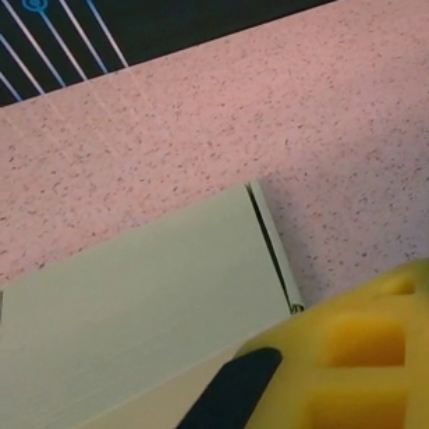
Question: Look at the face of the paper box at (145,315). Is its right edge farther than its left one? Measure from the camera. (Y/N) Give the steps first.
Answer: Normal (right, down, forward): x=-0.34, y=-0.58, z=-0.74
Result: N

